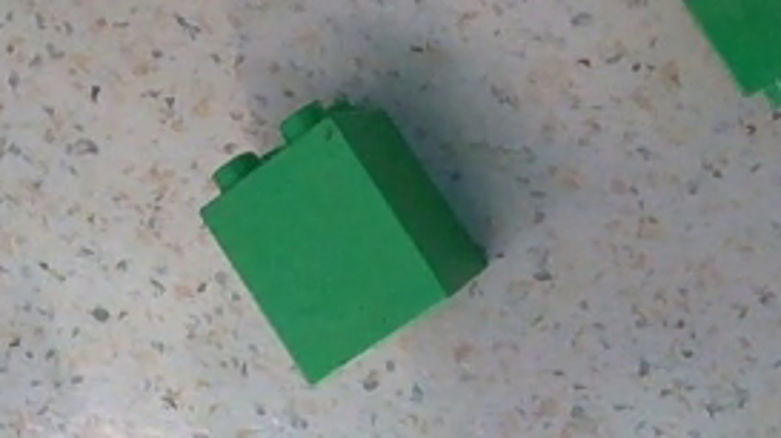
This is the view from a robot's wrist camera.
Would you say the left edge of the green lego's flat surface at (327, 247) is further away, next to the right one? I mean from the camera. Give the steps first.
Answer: Normal (right, down, forward): [-0.28, 0.12, -0.95]
Result: yes
